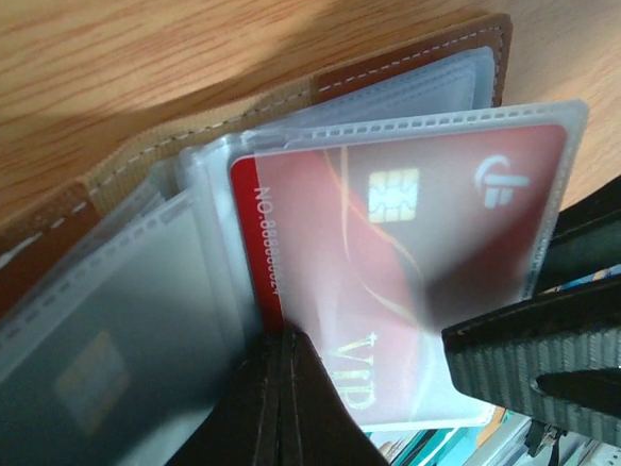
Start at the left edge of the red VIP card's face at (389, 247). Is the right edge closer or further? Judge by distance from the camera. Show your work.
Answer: Normal (right, down, forward): x=0.08, y=0.61, z=-0.79
Result: further
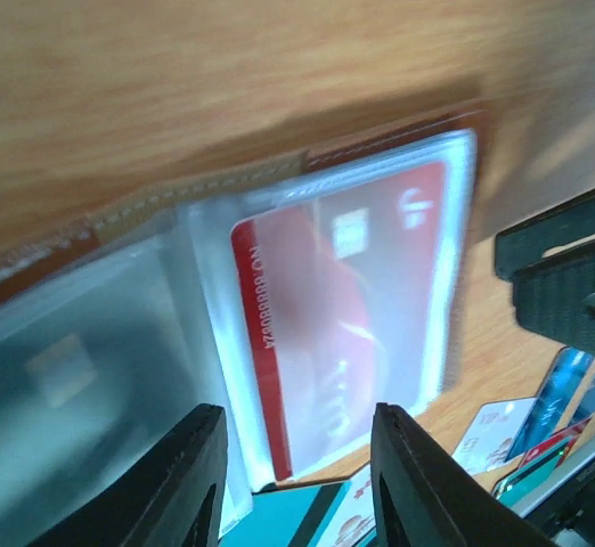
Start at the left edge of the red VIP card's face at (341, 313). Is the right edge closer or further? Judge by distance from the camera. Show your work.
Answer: Normal (right, down, forward): x=0.51, y=0.41, z=-0.75
Result: further
